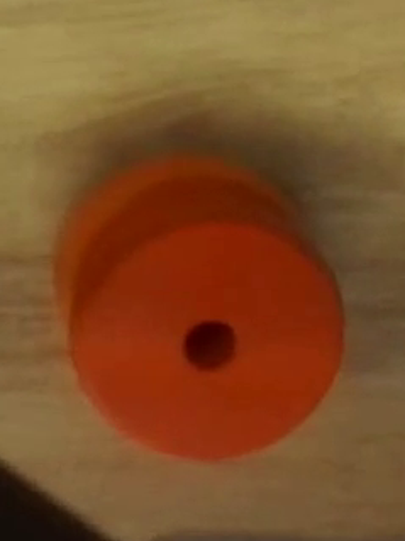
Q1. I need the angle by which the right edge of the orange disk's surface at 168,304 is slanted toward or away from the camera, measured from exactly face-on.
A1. 11° away from the camera.

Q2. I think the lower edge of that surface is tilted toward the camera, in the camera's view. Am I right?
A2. No.

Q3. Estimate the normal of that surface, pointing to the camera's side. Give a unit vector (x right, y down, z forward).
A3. [0.19, 0.41, -0.89]

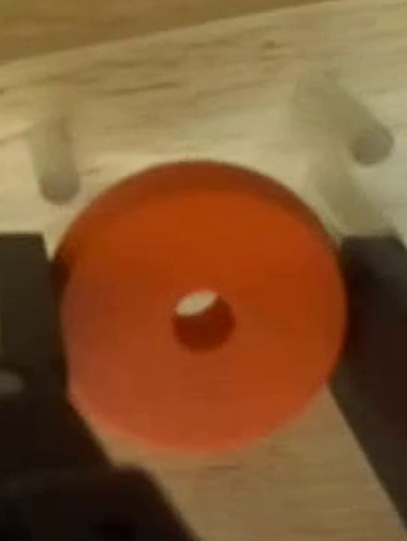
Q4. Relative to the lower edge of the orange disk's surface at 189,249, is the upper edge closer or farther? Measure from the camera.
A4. Closer.

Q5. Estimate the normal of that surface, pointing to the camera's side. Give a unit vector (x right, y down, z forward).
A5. [0.16, 0.22, -0.96]

